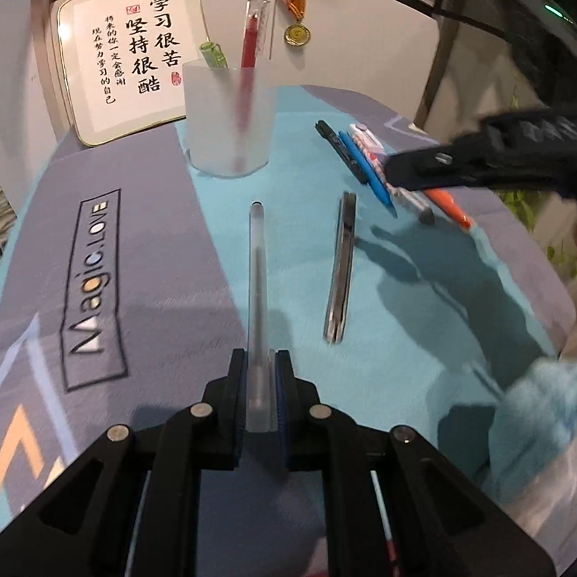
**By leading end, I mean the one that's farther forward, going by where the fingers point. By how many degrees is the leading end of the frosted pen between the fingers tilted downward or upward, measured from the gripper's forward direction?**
42 degrees up

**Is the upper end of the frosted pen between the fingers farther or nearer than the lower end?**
Farther

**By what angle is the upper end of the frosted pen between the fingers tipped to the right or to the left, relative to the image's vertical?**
1 degree left

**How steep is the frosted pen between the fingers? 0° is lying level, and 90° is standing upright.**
1 degree

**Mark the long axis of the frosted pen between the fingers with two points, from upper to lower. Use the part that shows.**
column 256, row 202 and column 260, row 432

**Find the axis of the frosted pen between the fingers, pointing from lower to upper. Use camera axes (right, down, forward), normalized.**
(-0.07, -0.84, 0.54)

